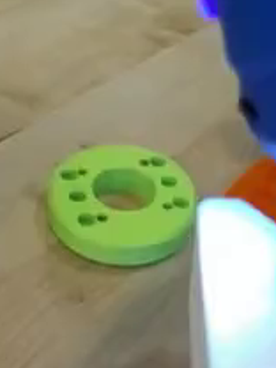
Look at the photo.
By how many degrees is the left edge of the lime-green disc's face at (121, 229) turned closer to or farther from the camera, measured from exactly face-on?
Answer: 7 degrees closer to the camera.
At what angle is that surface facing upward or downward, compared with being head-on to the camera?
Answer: 42 degrees upward.
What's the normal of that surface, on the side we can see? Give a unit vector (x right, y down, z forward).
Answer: (0.11, -0.71, -0.69)
